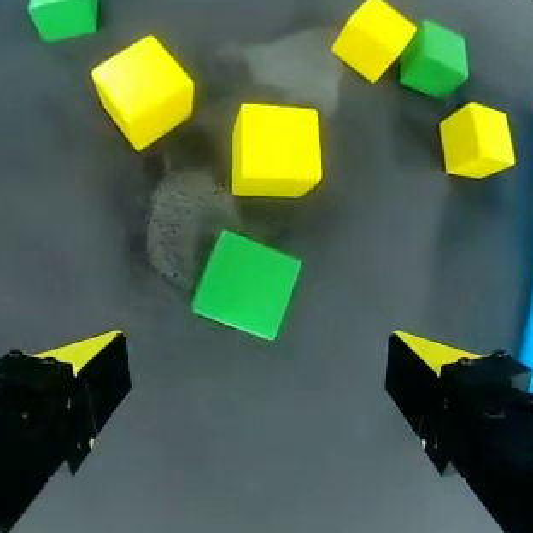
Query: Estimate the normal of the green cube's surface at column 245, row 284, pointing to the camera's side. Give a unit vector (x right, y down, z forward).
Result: (0.18, -0.08, -0.98)
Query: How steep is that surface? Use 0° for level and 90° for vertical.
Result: 2°
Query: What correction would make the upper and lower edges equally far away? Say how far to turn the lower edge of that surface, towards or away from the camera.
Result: Turn it 2° away from the camera
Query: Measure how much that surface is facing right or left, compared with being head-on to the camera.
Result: 7° right
